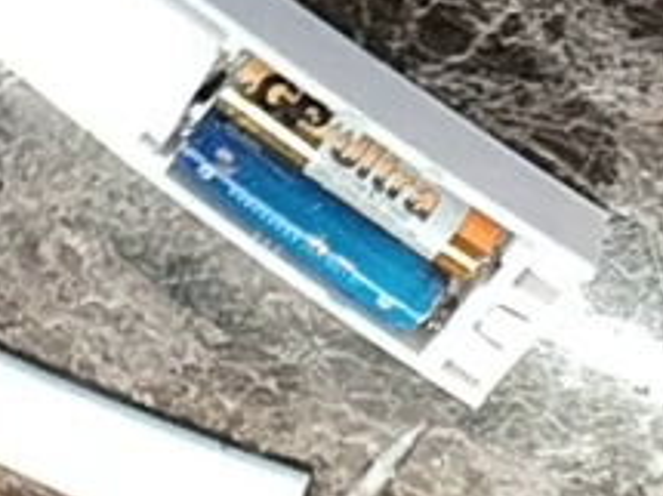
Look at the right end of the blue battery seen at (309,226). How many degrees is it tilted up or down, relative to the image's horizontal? 34 degrees down
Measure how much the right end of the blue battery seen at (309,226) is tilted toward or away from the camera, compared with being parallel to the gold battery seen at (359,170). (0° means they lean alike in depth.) 1 degree away
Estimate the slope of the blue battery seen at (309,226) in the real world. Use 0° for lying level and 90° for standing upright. 0 degrees
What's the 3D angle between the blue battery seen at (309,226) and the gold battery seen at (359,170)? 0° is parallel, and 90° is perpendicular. 2 degrees
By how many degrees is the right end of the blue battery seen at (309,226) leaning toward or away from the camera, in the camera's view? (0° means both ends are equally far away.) 2 degrees toward
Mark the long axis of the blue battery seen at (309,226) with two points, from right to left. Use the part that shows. (437,309) and (185,138)
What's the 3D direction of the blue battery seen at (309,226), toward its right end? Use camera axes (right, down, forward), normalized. x=0.82, y=0.57, z=-0.01
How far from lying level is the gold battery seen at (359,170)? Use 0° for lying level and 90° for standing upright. 1 degree
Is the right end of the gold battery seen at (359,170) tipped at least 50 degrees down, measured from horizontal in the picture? no
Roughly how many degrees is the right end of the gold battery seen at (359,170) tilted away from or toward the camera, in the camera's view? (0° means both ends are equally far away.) 2 degrees toward
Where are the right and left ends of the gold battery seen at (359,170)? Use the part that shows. (492,262) and (228,74)
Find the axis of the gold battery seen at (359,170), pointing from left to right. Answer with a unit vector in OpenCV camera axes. x=0.81, y=0.59, z=-0.02
